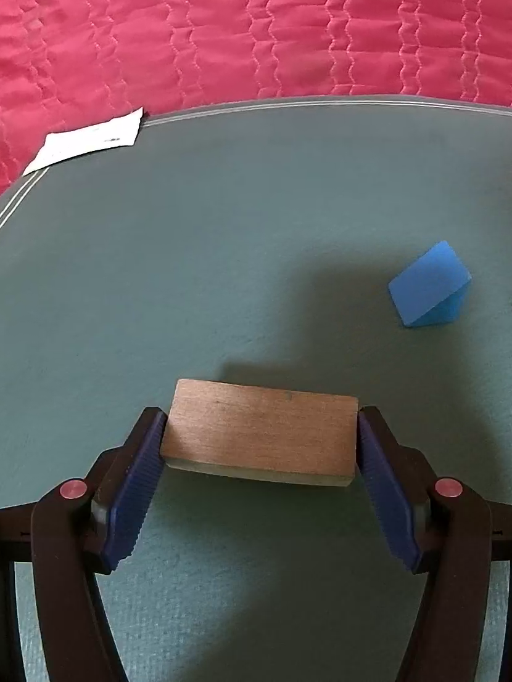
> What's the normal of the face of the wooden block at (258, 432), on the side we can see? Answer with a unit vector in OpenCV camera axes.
x=-0.05, y=-0.53, z=-0.85
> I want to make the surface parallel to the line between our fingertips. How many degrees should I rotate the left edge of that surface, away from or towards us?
turn it 3 degrees towards us
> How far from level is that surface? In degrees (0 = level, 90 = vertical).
7 degrees
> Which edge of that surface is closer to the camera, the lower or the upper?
lower
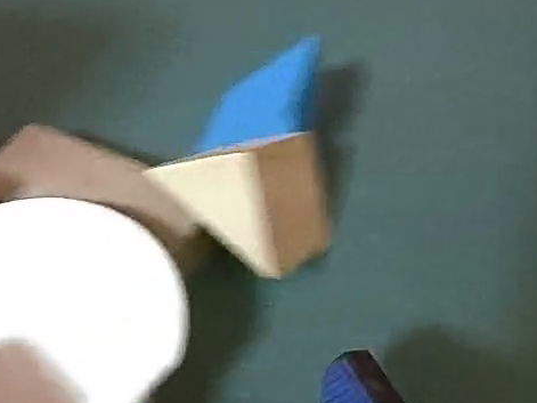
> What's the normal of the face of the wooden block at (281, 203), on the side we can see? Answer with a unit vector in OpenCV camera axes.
x=0.80, y=-0.10, z=-0.59
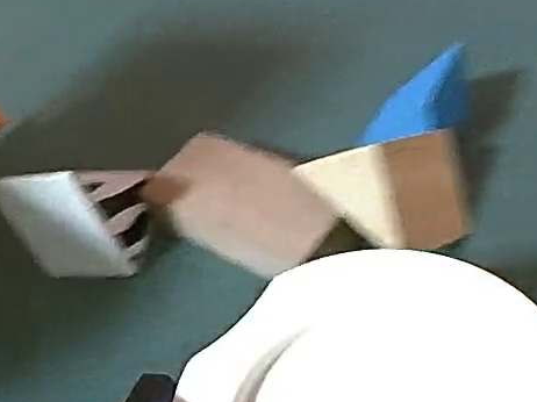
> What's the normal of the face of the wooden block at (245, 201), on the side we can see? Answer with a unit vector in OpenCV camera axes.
x=-0.27, y=-0.67, z=-0.69
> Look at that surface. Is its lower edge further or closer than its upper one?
closer
